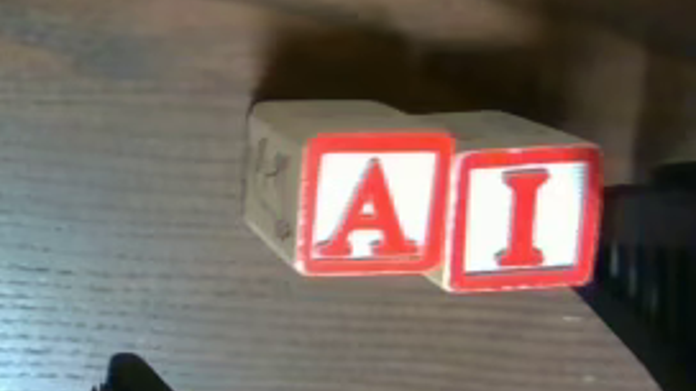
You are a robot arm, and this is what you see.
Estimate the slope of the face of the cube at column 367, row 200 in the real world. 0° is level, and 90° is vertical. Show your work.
Normal (right, down, forward): [0.41, 0.30, -0.86]
Up: [0.43, 0.31, -0.85]
Result: 1 deg
